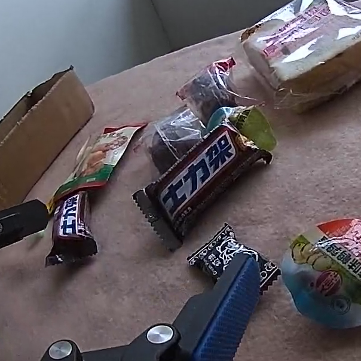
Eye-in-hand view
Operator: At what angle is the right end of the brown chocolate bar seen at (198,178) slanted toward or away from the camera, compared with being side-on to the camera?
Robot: toward by 1 degree
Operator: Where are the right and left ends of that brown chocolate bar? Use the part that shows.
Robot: (250,130) and (149,228)
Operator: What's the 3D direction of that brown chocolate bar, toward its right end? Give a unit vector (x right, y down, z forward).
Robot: (0.73, -0.68, -0.05)
